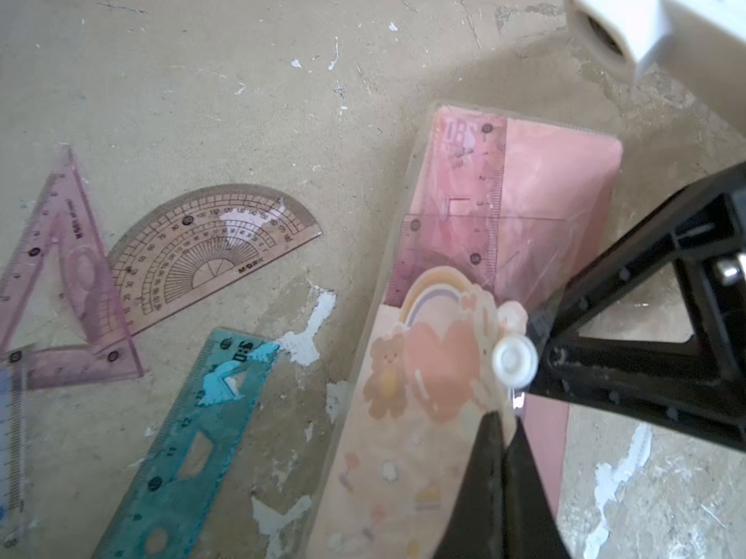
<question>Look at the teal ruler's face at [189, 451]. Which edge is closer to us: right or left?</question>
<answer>the right edge</answer>
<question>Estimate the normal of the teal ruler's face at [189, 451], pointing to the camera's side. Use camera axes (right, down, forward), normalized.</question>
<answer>[-0.18, -0.33, -0.93]</answer>
